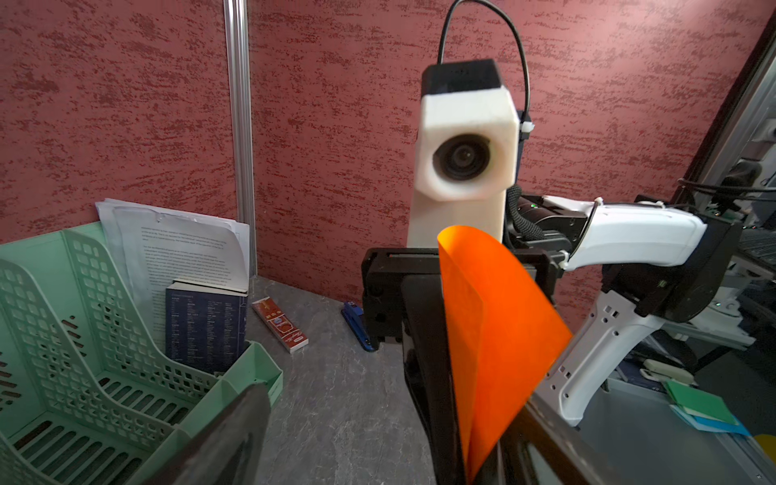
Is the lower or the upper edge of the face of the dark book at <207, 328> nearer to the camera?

upper

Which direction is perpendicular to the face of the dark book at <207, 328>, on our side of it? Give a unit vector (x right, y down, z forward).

(0.12, 0.23, -0.97)

